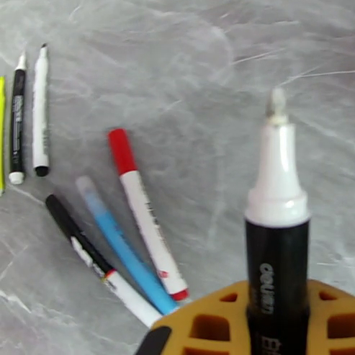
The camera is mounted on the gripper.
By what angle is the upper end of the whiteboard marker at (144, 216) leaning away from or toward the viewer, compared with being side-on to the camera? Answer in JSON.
{"direction": "away", "degrees": 8}
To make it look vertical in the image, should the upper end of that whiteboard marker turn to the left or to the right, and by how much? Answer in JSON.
{"turn": "right", "degrees": 22}
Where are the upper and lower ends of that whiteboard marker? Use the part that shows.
(115, 129) and (183, 299)
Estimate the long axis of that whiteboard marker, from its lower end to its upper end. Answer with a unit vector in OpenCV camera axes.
(-0.37, -0.91, 0.21)
